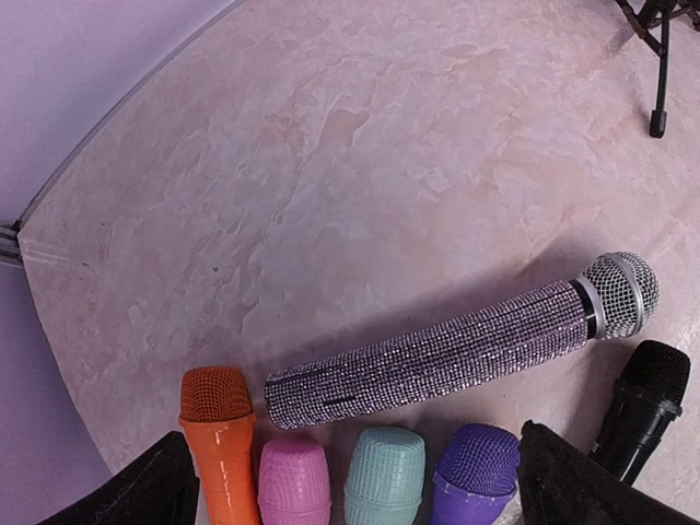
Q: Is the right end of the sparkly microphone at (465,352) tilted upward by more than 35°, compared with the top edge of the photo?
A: no
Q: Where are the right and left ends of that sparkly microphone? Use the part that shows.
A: (655,275) and (268,407)
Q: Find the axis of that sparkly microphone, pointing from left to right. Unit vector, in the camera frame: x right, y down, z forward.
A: (0.93, -0.32, -0.16)
